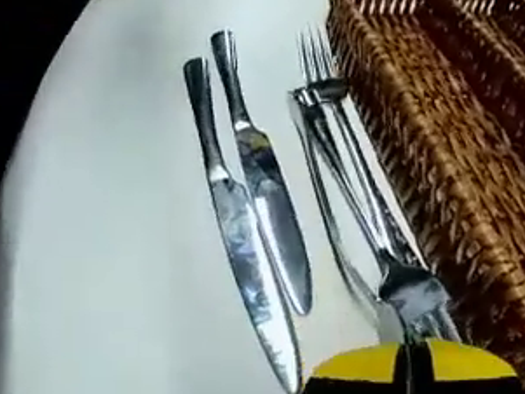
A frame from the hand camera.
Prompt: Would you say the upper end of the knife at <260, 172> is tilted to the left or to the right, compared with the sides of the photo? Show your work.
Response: Ends: upper <220, 31>; lower <316, 309>
Result: left

